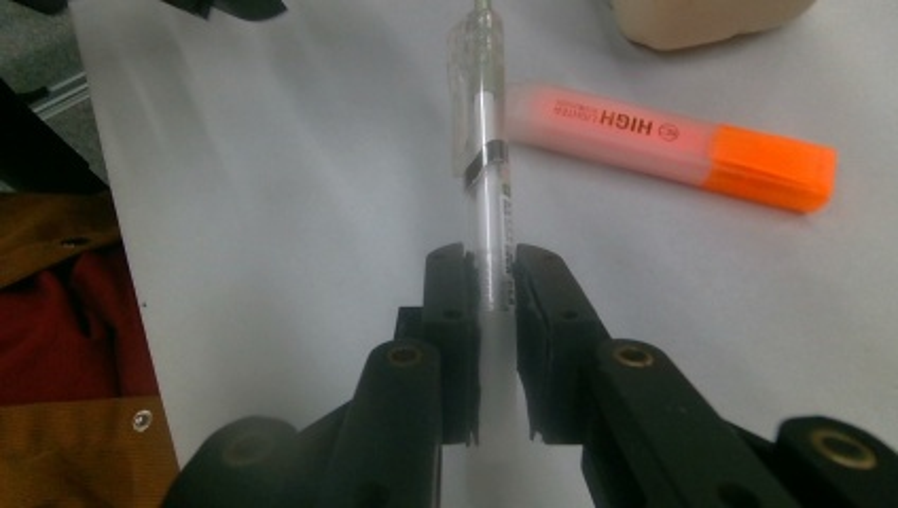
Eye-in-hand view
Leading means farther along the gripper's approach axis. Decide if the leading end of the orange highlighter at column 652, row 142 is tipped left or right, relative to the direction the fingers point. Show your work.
Ends: left column 504, row 107; right column 835, row 186
Axis, right to left (right, down, forward): x=-0.94, y=-0.29, z=0.19
Fingers: x=-0.01, y=-0.31, z=0.95
Result: Left.

